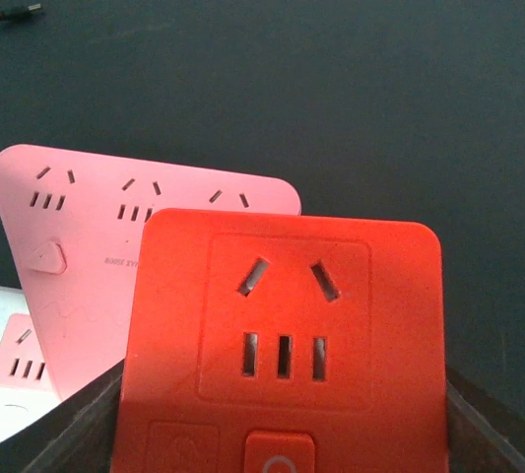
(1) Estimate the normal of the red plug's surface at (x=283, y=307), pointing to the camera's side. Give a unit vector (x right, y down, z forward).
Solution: (-0.04, -0.22, -0.97)
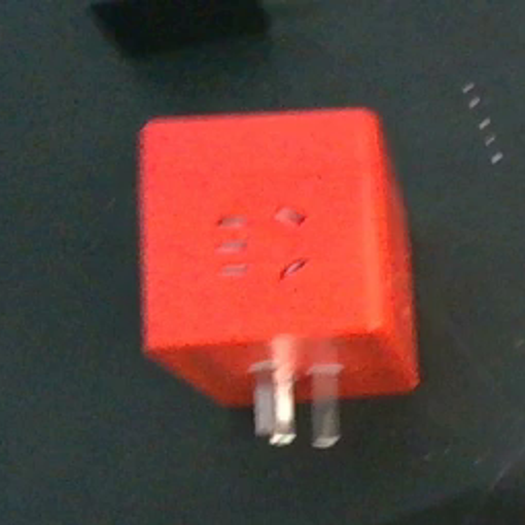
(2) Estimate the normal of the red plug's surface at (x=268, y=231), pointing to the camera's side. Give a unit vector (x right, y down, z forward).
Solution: (-0.26, -0.39, -0.88)
